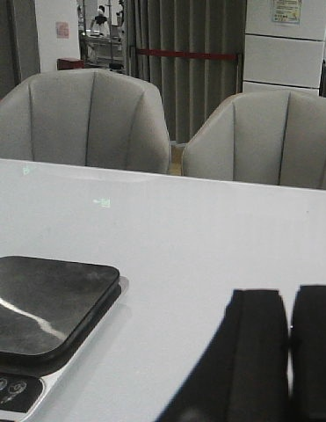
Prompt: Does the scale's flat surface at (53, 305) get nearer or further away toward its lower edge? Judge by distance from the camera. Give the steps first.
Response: Normal (right, down, forward): [-0.01, -0.93, -0.37]
Result: Nearer.

